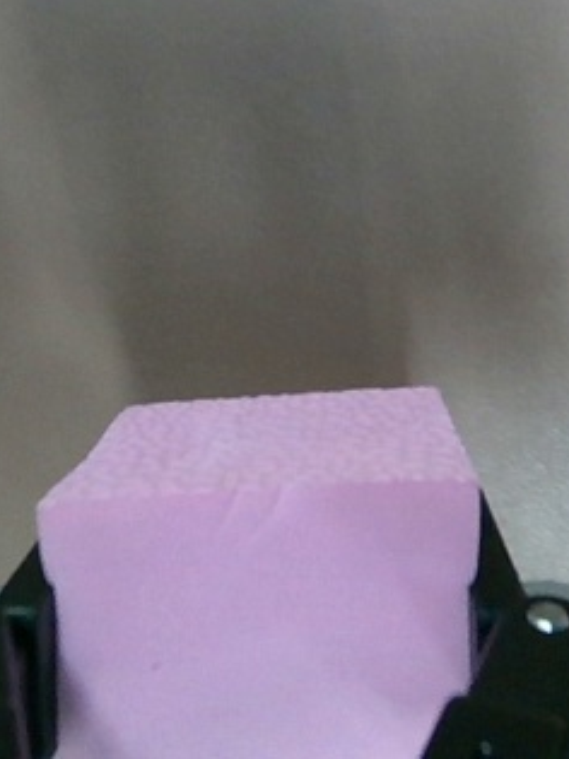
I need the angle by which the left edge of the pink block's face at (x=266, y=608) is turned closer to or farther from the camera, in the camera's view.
Farther from the camera by 7 deg.

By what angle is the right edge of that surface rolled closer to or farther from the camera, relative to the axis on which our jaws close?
Closer to the camera by 2 deg.

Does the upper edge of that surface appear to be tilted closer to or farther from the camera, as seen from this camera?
Closer to the camera.

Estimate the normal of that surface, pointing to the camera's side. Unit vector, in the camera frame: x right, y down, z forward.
(-0.09, 0.17, -0.98)

